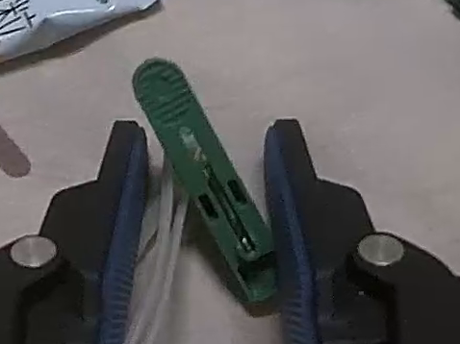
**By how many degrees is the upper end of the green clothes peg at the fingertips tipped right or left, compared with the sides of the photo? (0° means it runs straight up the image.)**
Left by 28 deg.

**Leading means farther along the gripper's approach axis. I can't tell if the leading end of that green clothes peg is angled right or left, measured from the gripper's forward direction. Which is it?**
Left.

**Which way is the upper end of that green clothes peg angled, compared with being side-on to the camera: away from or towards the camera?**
Away.

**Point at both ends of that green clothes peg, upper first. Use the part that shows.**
(146, 60) and (276, 301)

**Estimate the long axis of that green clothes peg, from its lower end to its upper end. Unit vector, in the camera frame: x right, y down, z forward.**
x=-0.46, y=-0.85, z=0.23

